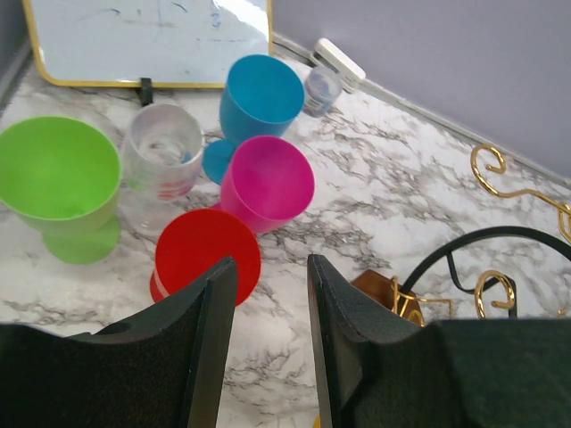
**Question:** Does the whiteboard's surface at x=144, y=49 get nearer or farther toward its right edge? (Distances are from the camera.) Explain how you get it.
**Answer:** Normal (right, down, forward): x=0.49, y=0.23, z=-0.84
Result: farther

